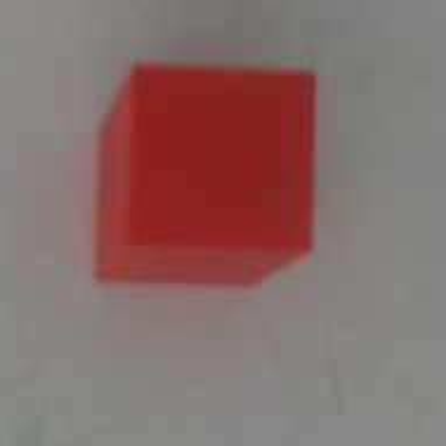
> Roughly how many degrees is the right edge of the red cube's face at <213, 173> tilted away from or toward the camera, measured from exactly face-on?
away by 14 deg
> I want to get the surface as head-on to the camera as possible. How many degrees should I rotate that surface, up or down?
turn it down by 15 deg
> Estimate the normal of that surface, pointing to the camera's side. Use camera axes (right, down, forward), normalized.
[0.25, -0.21, -0.94]
